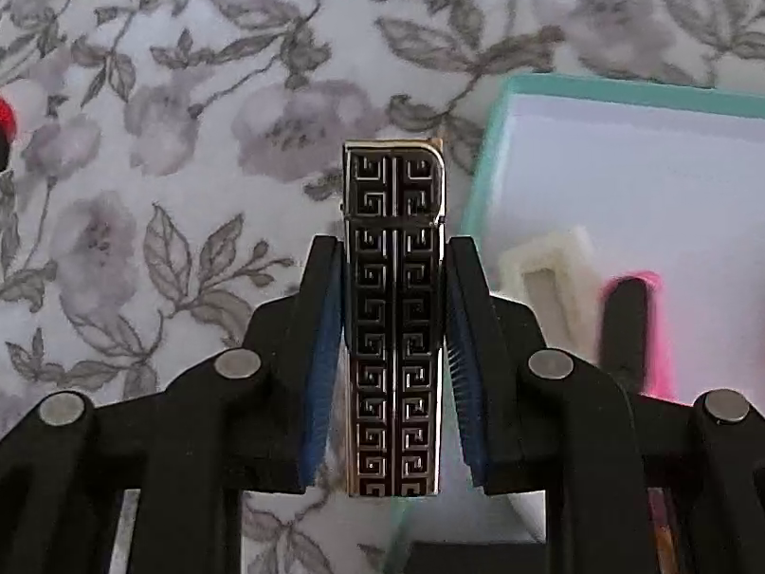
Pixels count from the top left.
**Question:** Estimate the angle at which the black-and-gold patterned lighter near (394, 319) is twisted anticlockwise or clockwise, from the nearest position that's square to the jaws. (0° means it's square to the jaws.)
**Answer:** 2° anticlockwise

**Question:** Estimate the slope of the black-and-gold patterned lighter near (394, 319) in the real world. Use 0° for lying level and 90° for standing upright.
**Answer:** 21°

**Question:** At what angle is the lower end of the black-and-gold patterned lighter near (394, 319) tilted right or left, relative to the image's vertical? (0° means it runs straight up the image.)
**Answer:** 2° right

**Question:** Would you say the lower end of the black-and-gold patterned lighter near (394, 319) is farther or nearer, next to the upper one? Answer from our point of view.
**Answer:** farther

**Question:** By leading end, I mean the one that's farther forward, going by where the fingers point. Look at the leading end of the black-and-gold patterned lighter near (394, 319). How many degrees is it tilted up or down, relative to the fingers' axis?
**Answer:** 65° up

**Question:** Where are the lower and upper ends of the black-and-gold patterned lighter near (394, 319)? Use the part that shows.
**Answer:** (401, 496) and (388, 139)

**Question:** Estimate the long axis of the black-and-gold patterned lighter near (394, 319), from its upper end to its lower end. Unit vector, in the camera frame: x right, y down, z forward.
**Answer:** x=0.04, y=0.99, z=0.13

